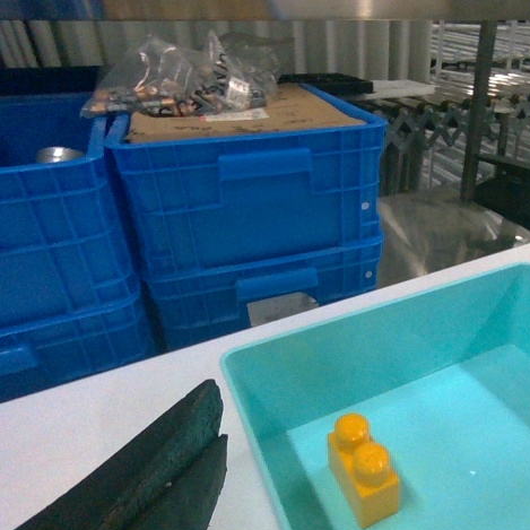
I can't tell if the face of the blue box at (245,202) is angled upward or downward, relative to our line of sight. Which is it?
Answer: down
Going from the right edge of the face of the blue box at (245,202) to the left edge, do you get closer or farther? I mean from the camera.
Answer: closer
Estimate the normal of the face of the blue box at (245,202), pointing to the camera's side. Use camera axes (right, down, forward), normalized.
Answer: [0.21, 0.45, -0.87]
